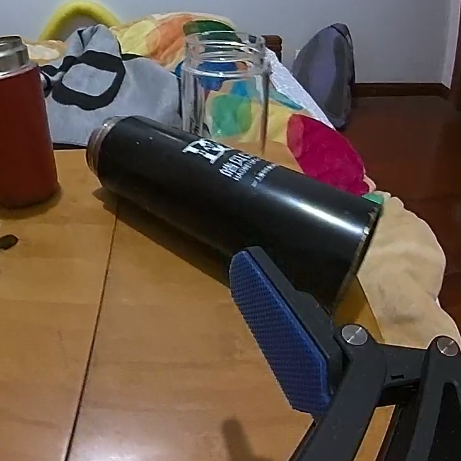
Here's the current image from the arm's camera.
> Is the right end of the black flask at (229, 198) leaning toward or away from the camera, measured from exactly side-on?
toward the camera
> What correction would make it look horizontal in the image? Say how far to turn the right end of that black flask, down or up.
turn it 25° up
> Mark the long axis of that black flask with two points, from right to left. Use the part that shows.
(363, 261) and (92, 135)
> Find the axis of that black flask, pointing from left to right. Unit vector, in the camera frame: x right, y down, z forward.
[0.81, 0.42, -0.41]
